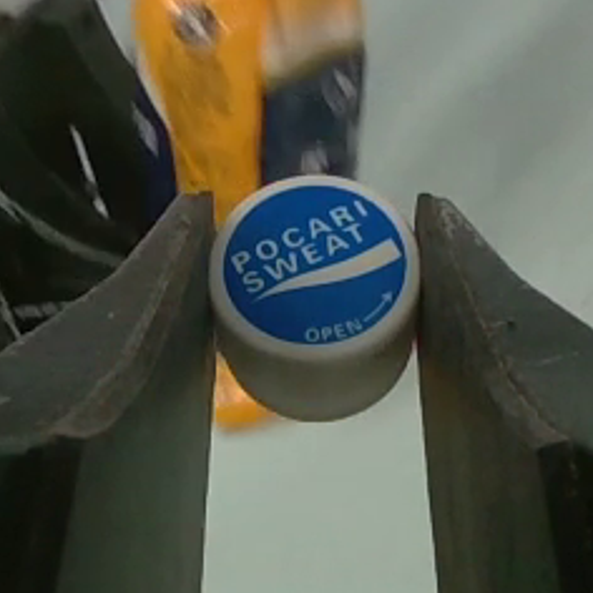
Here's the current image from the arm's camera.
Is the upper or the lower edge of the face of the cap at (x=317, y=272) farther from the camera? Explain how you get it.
Normal (right, down, forward): (-0.01, -0.45, -0.89)
Result: the upper edge

